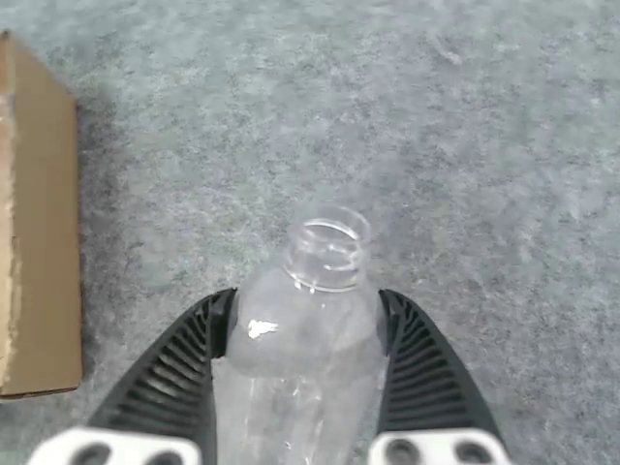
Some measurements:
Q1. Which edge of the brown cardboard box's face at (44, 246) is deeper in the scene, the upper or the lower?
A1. upper

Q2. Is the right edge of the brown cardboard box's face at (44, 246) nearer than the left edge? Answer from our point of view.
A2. nope

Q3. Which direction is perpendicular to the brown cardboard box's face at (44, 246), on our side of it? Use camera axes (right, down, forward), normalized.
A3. [0.98, -0.19, 0.04]

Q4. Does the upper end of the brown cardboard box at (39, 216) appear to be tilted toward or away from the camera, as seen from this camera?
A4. away

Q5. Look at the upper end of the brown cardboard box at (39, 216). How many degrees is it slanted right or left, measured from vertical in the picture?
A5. 2 degrees left

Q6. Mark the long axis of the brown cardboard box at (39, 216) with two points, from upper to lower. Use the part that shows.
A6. (34, 35) and (46, 392)

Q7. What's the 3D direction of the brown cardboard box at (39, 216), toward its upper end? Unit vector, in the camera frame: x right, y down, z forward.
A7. [-0.20, -0.94, 0.27]

